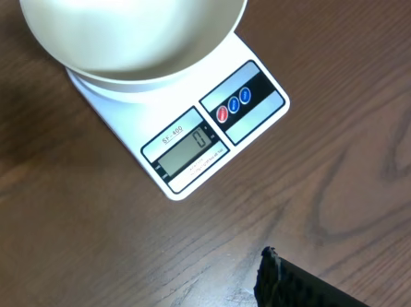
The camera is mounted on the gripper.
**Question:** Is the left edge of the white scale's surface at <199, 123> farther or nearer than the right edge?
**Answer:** Nearer.

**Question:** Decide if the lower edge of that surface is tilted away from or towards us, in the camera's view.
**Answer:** Towards us.

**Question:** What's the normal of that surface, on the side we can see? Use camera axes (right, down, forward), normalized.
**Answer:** x=0.29, y=-0.10, z=-0.95

